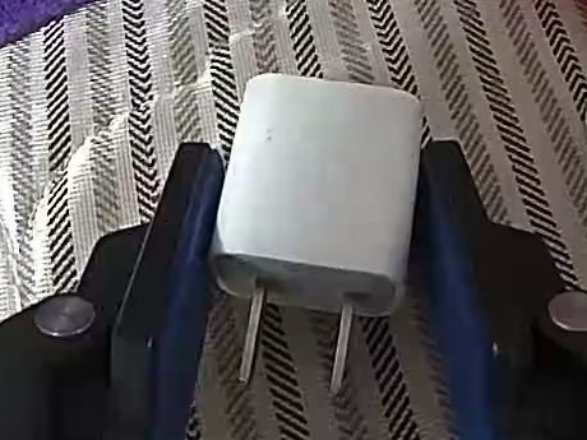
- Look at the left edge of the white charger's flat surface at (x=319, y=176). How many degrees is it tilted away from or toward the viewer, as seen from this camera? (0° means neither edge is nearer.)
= 5° toward the viewer
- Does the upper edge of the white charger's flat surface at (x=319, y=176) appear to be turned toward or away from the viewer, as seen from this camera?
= Away from the viewer
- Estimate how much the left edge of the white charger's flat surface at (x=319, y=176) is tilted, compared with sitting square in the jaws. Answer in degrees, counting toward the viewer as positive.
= 4
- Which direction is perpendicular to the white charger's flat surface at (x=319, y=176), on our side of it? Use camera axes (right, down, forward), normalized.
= x=0.05, y=-0.24, z=-0.97
